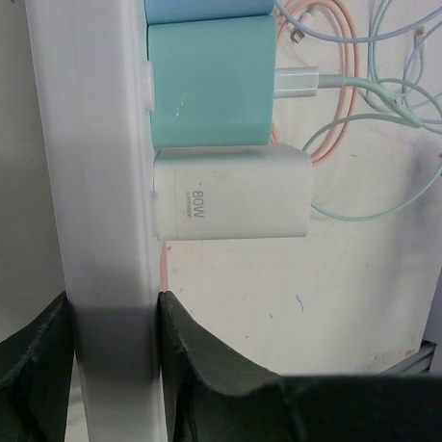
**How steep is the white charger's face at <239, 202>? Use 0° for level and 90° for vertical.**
35°.

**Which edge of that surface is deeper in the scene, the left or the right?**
Right.

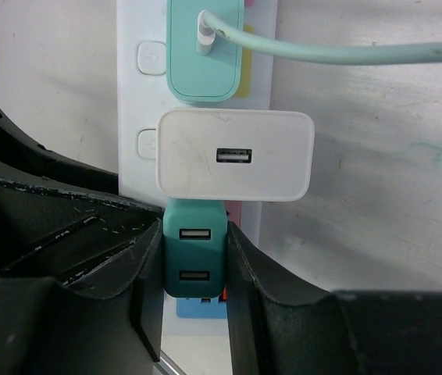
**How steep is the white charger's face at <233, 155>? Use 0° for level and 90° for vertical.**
36°.

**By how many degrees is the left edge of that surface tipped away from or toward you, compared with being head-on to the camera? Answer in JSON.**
{"direction": "toward", "degrees": 3}

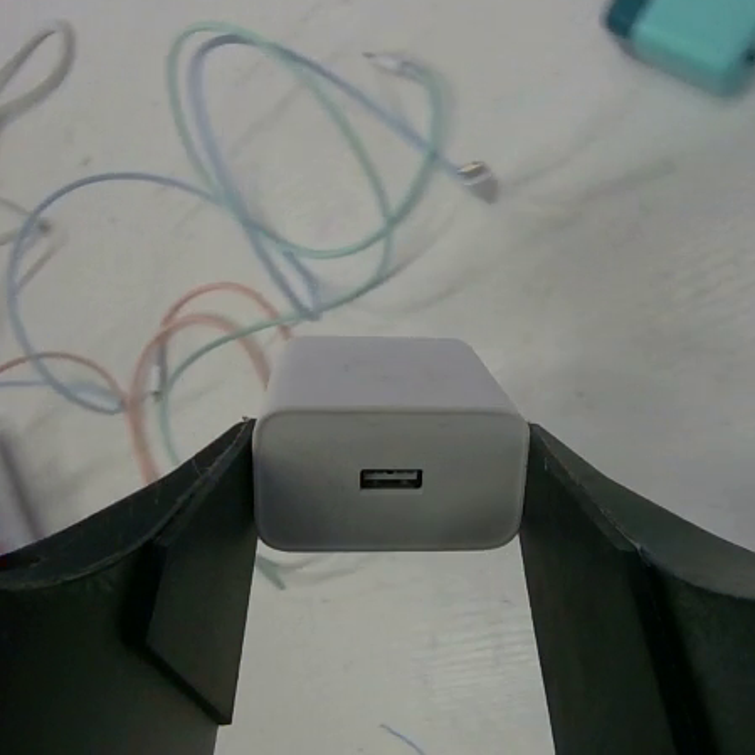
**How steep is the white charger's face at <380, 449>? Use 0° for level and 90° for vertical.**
35°.

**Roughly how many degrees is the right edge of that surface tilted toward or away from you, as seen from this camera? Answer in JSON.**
{"direction": "toward", "degrees": 1}

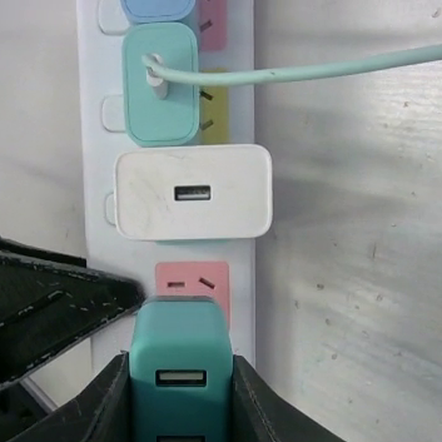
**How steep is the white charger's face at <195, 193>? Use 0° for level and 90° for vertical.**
38°.

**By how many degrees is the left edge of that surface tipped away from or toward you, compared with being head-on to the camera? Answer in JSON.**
{"direction": "away", "degrees": 8}

